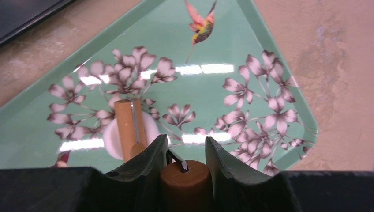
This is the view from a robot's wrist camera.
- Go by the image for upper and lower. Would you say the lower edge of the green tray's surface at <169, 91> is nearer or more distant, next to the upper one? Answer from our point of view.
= more distant
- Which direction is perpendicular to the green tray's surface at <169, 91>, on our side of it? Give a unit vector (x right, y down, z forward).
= [0.11, 0.23, -0.97]
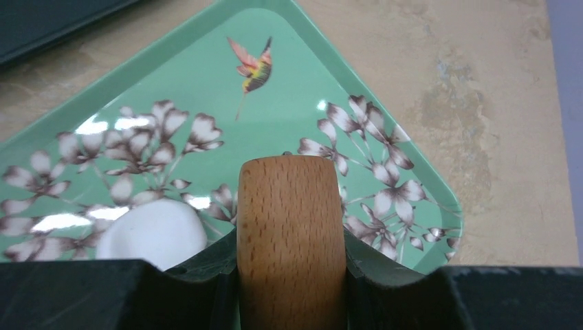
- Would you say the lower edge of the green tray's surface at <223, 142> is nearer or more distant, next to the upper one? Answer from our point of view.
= nearer
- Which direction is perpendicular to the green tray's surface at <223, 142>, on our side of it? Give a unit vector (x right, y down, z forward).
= [0.20, -0.11, -0.97]
